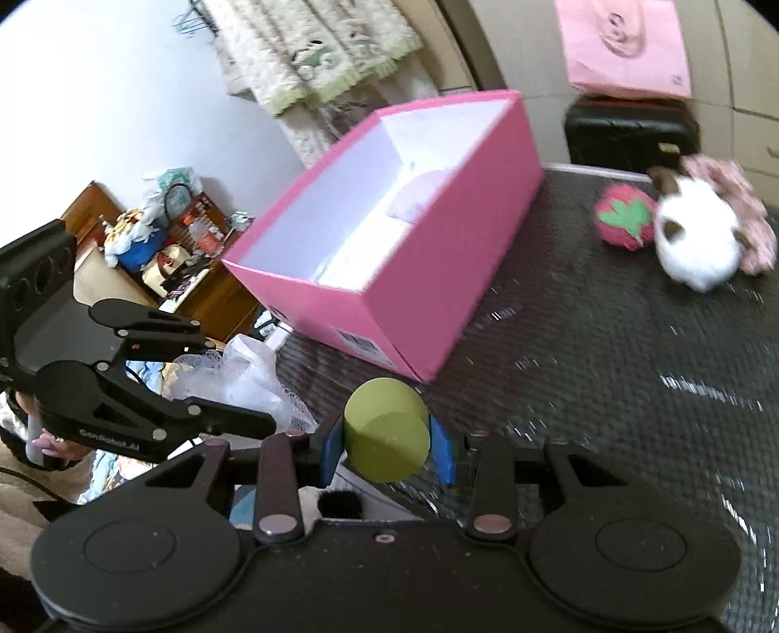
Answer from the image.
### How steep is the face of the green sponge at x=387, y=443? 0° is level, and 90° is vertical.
51°

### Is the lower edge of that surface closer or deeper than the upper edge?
deeper

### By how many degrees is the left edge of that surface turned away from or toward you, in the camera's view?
away from me by 3°

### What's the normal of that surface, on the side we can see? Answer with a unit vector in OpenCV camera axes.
[-0.04, 0.08, -1.00]

